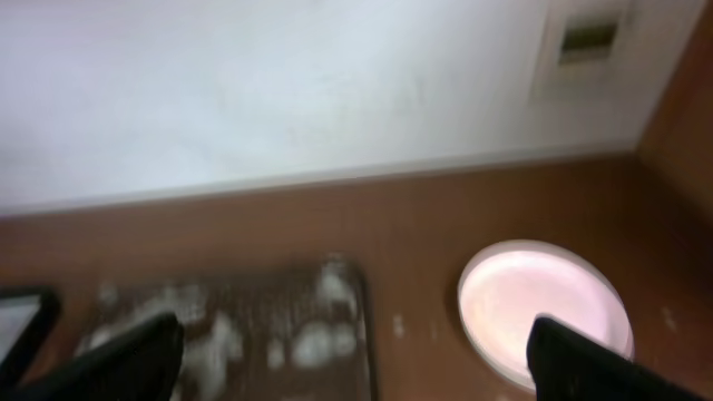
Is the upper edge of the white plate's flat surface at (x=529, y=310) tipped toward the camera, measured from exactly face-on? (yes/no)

No

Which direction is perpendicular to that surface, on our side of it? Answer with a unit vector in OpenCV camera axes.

x=-0.06, y=-0.73, z=-0.68

